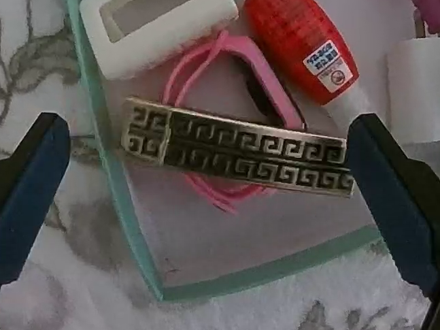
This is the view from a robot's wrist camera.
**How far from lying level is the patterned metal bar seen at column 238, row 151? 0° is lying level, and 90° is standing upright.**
2 deg

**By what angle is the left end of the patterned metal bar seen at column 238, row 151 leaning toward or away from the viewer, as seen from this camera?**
toward the viewer by 6 deg

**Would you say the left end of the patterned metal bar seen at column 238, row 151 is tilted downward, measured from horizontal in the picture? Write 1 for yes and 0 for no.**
0

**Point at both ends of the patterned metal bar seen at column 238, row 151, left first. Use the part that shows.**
column 120, row 122 and column 357, row 172

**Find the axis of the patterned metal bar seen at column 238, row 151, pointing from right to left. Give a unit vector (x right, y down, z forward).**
[-0.97, -0.22, -0.07]

